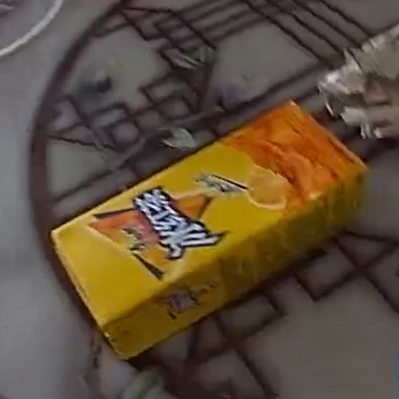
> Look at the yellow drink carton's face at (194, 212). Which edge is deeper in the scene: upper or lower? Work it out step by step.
Normal (right, down, forward): (-0.11, -0.62, -0.77)
Result: Upper.
